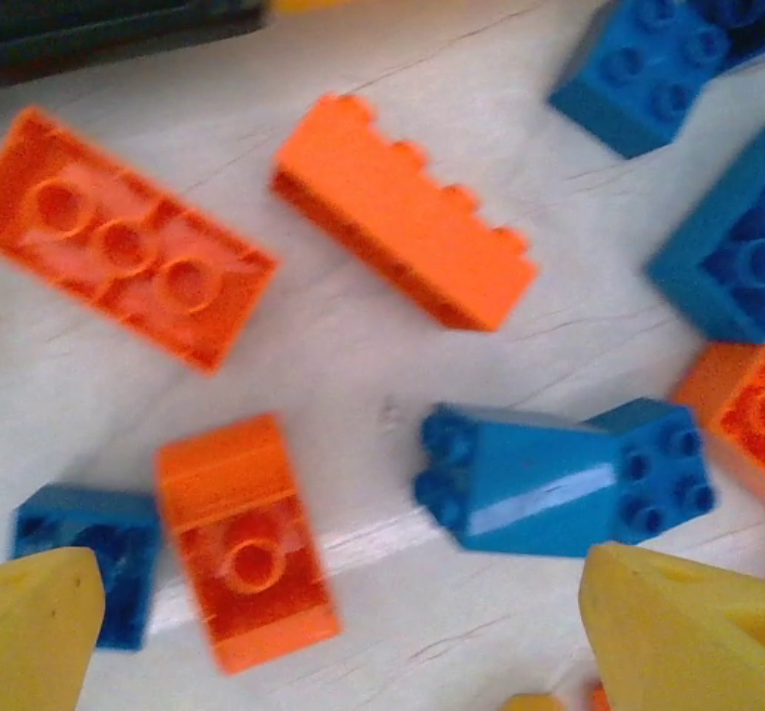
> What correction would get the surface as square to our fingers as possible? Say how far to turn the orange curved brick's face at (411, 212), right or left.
Turn it 10° left.
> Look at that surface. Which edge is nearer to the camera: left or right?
The left edge.
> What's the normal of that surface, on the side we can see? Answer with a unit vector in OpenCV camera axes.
[0.24, 0.08, -0.97]
